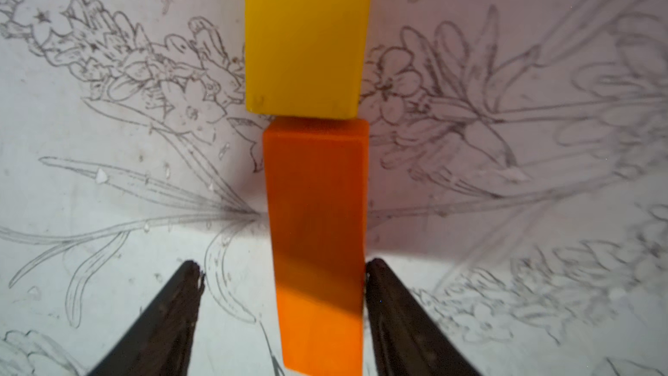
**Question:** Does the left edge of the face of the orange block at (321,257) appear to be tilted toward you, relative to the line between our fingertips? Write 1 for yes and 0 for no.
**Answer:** 0

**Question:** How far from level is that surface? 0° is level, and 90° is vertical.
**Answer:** 3°

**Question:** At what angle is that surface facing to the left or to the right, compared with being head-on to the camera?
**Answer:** left by 4°

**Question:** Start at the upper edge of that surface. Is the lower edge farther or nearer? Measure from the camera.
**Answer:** farther

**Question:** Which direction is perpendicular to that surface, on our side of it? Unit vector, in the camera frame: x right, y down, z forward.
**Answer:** [0.00, 0.54, -0.84]

